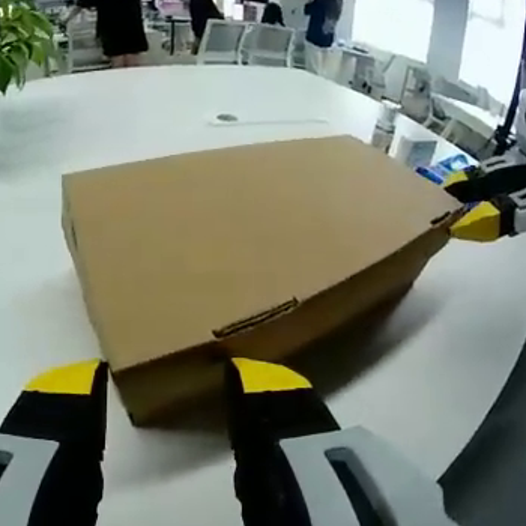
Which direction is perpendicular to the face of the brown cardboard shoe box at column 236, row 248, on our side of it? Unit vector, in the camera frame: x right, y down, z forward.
(0.17, -0.71, -0.68)
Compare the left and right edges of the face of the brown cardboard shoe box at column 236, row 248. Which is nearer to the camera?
Left.
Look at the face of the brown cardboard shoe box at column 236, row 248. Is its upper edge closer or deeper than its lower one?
Deeper.
